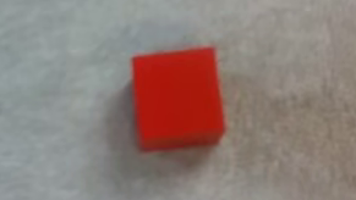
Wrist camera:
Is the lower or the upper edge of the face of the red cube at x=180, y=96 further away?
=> upper
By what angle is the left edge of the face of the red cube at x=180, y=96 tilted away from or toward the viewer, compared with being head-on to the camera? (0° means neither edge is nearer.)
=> toward by 3 deg
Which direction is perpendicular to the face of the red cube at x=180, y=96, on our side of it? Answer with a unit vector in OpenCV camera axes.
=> x=0.04, y=-0.22, z=-0.97
